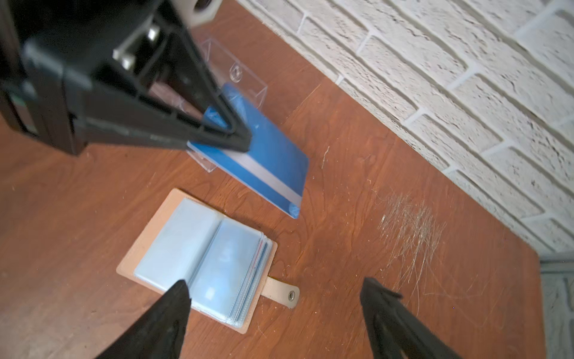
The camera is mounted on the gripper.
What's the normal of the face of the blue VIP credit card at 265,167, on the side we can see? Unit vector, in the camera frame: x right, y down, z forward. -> (0.65, -0.31, -0.69)
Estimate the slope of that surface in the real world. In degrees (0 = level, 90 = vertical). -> 22°.
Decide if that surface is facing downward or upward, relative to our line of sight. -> Upward.
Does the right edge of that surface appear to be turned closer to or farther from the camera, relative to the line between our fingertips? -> Farther from the camera.
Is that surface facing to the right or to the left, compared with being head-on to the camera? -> To the right.
